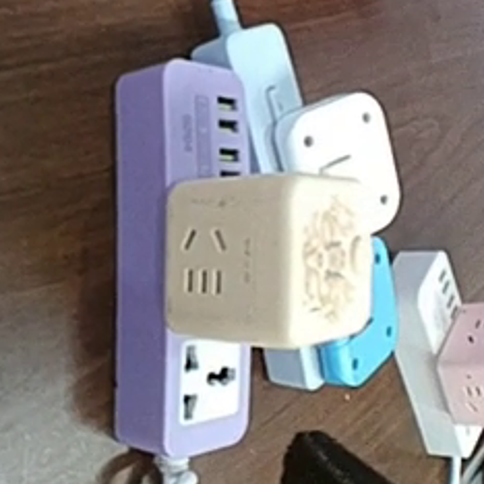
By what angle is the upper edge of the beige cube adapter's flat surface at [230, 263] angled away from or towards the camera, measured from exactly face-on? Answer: towards by 3 degrees
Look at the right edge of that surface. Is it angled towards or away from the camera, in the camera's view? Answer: towards
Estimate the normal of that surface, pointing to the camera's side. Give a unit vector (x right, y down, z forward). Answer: (-0.61, 0.02, -0.79)
